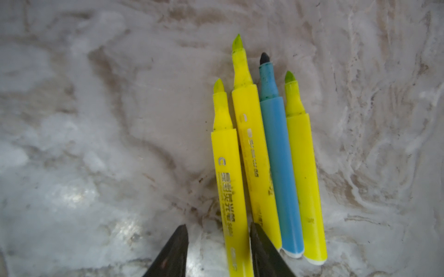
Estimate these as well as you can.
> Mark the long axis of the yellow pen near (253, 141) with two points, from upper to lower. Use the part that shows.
(236, 35) and (269, 249)
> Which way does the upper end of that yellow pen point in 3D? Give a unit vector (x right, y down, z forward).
(-0.18, -0.98, -0.06)
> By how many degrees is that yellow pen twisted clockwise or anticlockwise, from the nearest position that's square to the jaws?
anticlockwise by 11 degrees
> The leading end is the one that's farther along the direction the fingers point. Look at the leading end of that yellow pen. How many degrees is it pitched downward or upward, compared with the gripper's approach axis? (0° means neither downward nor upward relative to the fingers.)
up by 69 degrees
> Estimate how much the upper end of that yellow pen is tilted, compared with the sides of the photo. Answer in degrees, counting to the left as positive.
9
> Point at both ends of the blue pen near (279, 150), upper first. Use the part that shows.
(263, 52) and (296, 258)
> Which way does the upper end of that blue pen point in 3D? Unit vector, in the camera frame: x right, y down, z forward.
(-0.21, -0.98, -0.07)
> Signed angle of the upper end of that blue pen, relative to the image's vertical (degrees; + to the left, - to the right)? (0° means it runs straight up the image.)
9
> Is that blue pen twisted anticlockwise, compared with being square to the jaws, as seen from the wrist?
yes
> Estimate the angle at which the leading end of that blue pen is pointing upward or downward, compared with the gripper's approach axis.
up by 70 degrees
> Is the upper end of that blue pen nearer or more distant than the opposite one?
nearer
